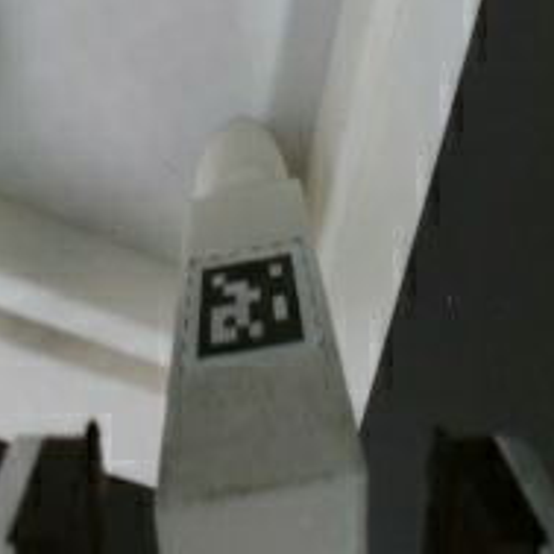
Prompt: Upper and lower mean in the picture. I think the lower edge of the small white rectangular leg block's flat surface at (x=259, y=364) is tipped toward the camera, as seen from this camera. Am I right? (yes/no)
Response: Yes

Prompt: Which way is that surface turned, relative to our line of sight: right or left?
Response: Left

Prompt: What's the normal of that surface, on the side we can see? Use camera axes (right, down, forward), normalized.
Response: x=-0.07, y=-0.87, z=-0.49

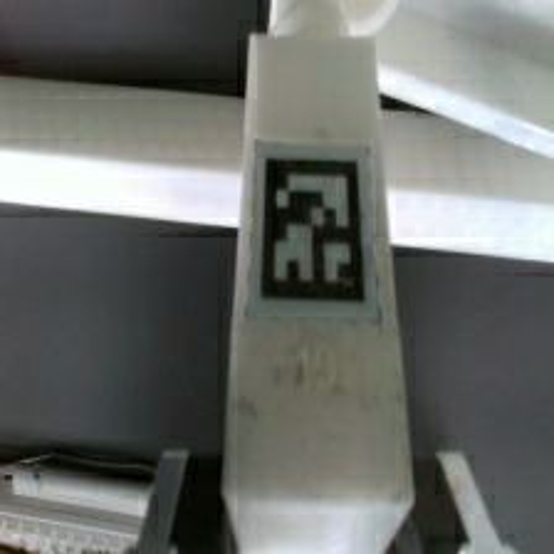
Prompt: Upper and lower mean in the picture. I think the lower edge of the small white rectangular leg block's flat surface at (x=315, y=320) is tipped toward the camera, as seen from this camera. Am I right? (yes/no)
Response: Yes

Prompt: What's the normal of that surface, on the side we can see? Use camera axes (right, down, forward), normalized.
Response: x=0.02, y=-0.48, z=-0.88

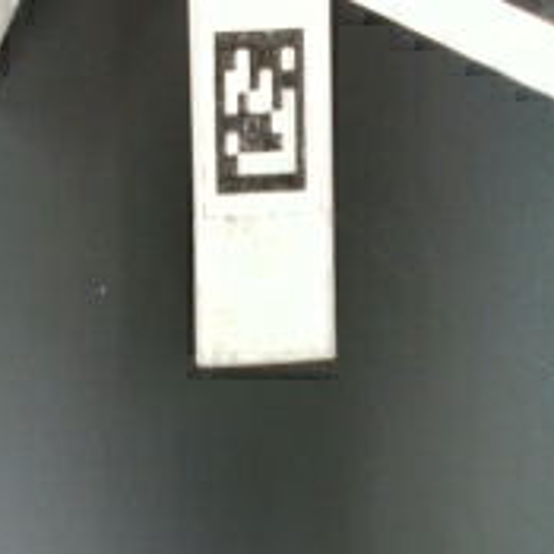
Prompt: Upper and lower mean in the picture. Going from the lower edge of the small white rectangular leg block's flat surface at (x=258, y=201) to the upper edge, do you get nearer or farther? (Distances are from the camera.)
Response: Farther

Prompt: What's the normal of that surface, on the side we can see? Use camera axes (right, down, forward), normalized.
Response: x=0.09, y=-0.10, z=-0.99

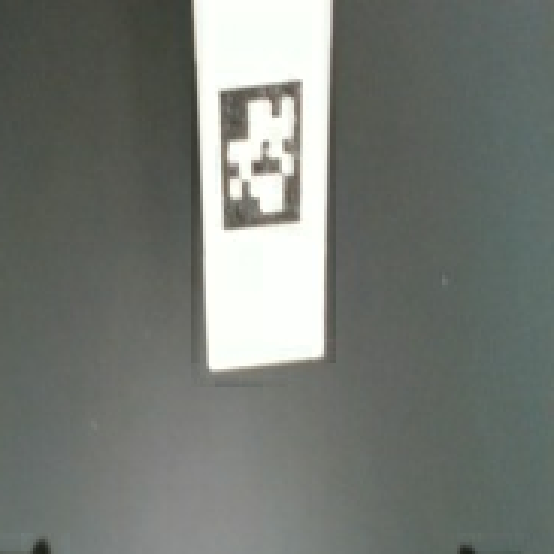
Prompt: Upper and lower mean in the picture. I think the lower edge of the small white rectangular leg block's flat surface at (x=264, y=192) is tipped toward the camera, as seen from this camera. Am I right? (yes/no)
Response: No

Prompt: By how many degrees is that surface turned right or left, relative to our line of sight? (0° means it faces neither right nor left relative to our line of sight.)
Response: Right by 6 degrees

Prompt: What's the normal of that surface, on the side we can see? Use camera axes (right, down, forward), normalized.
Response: x=0.12, y=0.33, z=-0.94

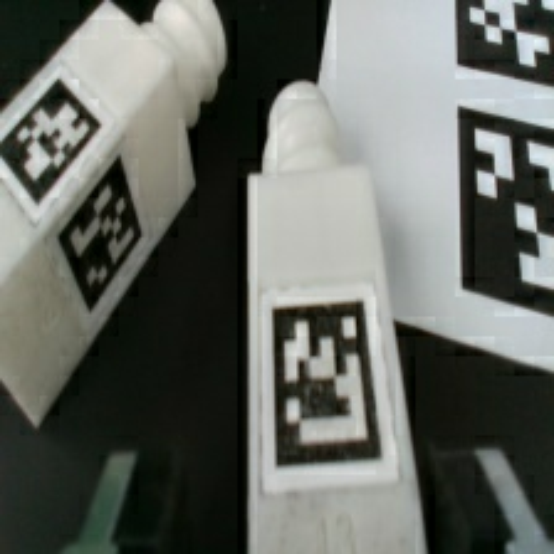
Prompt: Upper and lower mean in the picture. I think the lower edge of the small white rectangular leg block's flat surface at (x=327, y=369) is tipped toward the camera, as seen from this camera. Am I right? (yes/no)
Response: Yes

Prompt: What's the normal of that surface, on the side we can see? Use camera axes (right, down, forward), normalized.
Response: x=-0.04, y=-0.59, z=-0.81

